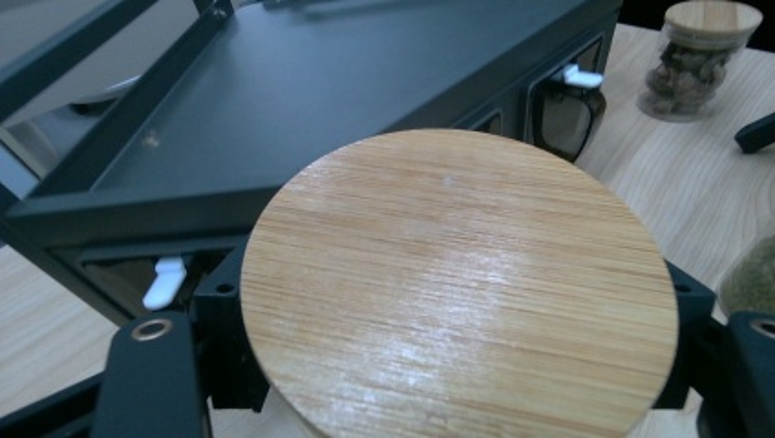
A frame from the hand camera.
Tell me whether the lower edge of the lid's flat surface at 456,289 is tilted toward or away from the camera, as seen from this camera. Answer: Toward
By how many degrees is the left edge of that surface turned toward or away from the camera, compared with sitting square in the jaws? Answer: 2° away
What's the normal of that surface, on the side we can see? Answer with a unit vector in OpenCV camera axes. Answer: x=-0.04, y=-0.61, z=-0.79
